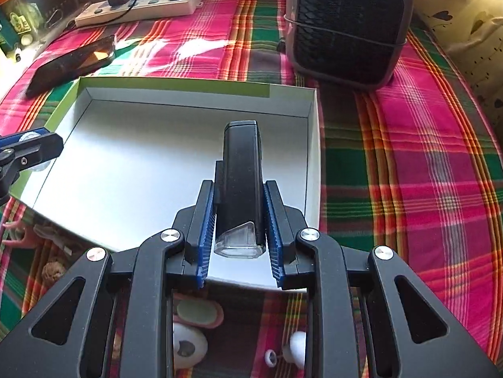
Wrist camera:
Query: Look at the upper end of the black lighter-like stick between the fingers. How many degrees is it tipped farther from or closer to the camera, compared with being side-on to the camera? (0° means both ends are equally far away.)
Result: Farther by 28 degrees.
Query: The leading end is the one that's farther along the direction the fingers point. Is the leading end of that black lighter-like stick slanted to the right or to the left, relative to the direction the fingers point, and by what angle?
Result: Right by 1 degree.
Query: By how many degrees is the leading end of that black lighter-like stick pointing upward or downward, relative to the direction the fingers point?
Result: Up by 35 degrees.
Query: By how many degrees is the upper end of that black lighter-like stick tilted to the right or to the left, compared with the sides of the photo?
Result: 0 degrees.
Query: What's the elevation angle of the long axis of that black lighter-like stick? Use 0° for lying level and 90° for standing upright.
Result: 1 degree.
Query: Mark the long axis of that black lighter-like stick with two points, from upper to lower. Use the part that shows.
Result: (240,120) and (239,258)
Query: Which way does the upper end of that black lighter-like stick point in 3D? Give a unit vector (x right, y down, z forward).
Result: [-0.02, -0.90, 0.43]
